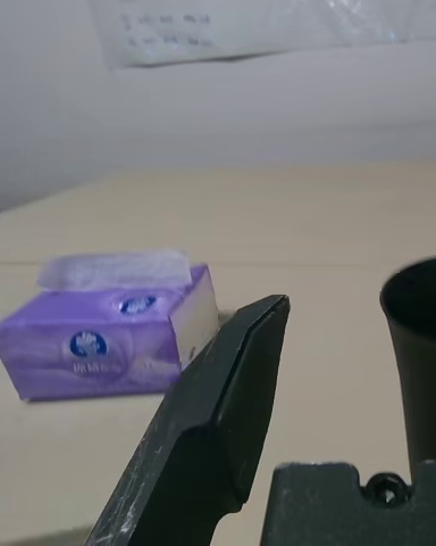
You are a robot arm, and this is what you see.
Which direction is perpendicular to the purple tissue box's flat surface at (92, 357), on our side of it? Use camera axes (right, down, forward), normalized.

x=-0.25, y=0.34, z=-0.91

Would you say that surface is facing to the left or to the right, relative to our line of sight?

Left

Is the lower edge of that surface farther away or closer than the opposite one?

Farther away

